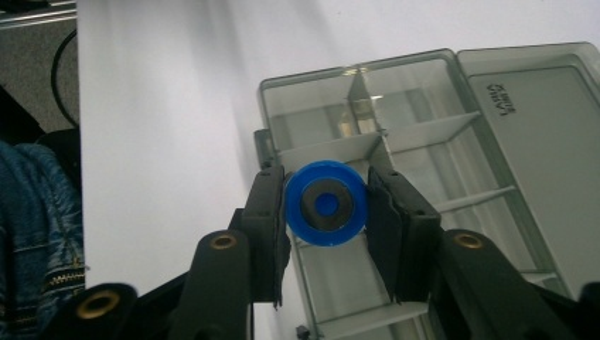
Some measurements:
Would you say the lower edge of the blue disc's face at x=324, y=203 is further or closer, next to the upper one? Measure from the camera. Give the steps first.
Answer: Normal (right, down, forward): (-0.04, 0.11, -0.99)
Result: Further
